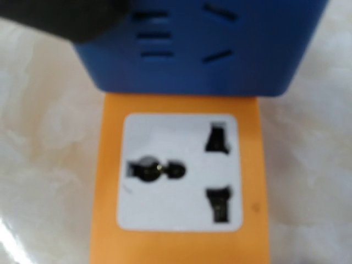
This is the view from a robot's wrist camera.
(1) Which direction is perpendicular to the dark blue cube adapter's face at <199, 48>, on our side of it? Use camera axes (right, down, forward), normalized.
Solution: [-0.06, 0.91, -0.41]
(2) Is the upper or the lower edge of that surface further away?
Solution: The lower edge.
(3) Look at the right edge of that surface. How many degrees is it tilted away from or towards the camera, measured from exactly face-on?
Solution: 1° towards the camera.
